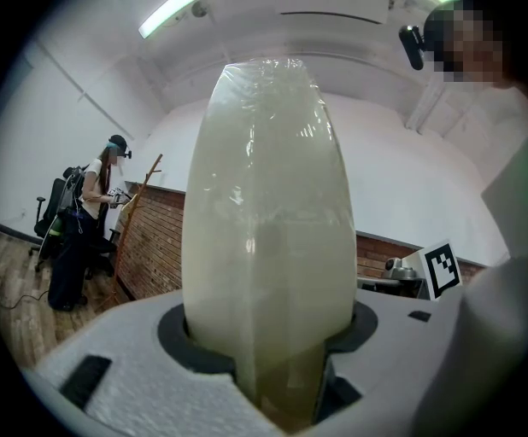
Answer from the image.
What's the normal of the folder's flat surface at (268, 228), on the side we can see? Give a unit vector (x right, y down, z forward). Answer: (-0.02, -0.15, -0.99)
